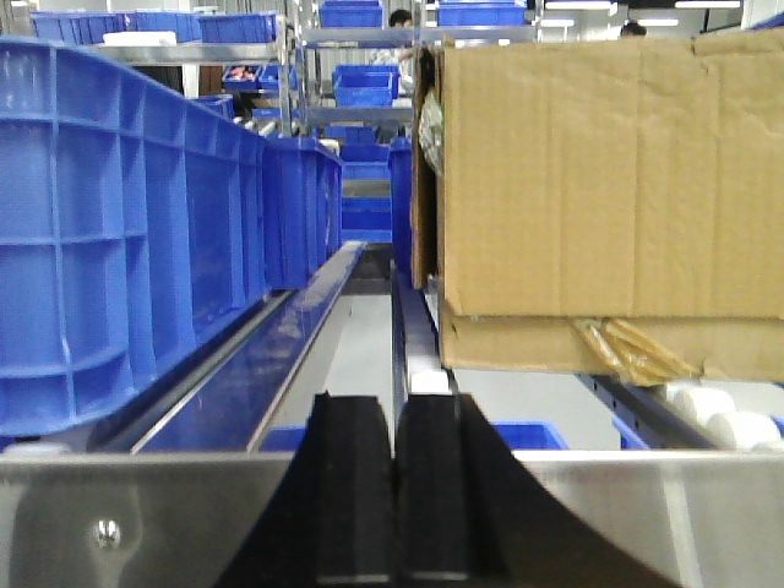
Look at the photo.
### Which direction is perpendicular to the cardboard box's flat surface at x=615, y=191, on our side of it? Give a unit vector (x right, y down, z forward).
(-0.12, 0.12, -0.99)

